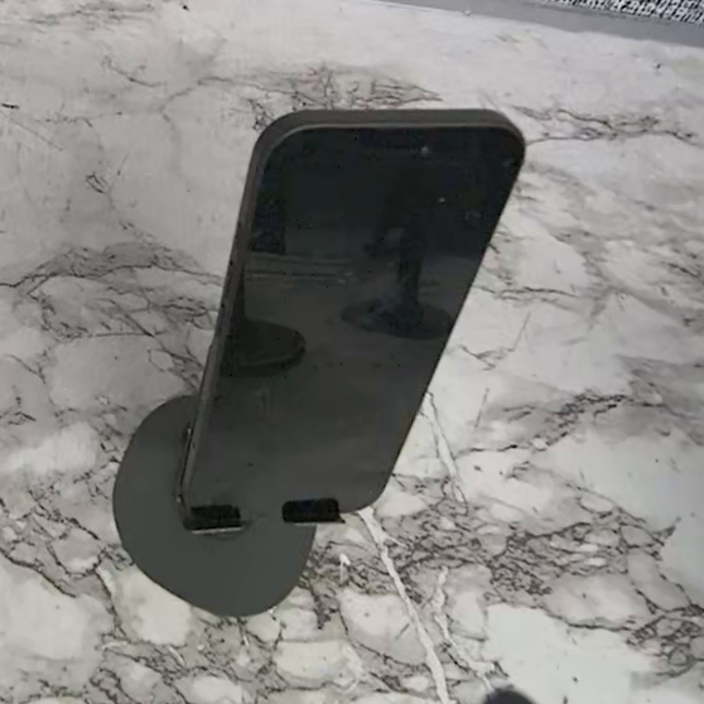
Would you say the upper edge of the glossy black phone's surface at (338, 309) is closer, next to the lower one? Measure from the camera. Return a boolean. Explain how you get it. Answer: Normal (right, down, forward): (0.34, 0.69, -0.64)
Result: True
